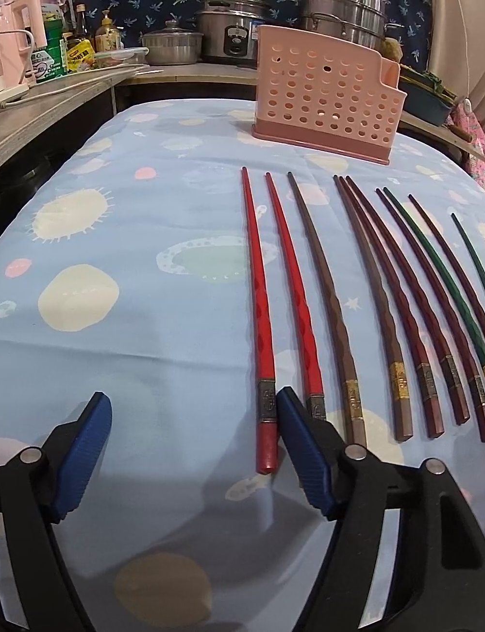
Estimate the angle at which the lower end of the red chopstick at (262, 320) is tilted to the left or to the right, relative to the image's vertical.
Right by 5°.

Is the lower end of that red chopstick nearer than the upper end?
Yep.

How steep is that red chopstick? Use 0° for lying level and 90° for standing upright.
0°.

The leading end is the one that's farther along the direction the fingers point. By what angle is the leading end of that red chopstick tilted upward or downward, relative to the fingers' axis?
Up by 38°.

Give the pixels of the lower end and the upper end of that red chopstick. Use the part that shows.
(267, 473) and (243, 167)

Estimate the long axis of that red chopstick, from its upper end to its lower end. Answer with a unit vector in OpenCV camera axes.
x=0.03, y=0.80, z=-0.60

